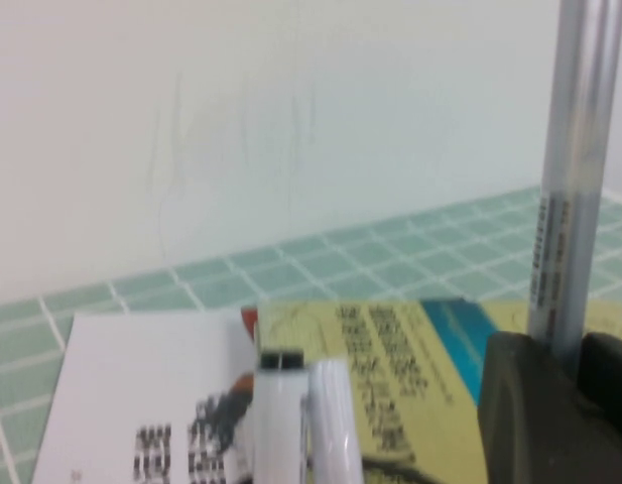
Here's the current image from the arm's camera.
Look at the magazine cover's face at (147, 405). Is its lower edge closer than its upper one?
yes

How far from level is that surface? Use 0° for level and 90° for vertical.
0 degrees

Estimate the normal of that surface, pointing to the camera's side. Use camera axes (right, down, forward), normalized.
(0.07, -0.90, -0.44)

